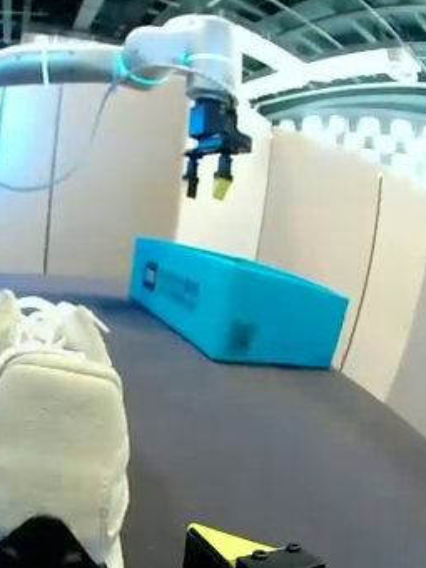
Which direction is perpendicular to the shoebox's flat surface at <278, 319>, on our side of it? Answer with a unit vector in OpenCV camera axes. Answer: [0.55, 0.22, -0.81]
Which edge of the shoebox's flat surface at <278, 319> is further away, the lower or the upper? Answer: lower
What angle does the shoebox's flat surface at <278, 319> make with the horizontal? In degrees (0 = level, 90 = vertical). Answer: 90 deg
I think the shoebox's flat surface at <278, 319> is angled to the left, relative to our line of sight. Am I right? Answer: no
